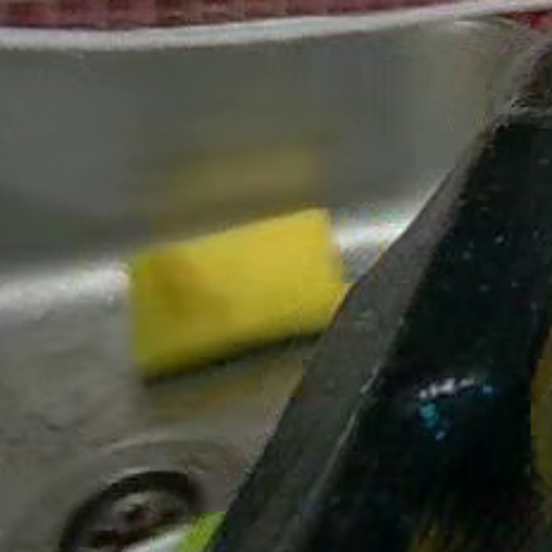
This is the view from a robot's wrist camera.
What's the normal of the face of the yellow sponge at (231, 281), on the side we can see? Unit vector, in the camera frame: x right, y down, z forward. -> x=-0.08, y=-0.60, z=-0.80
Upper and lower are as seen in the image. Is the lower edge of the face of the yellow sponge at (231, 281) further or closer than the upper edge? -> Closer
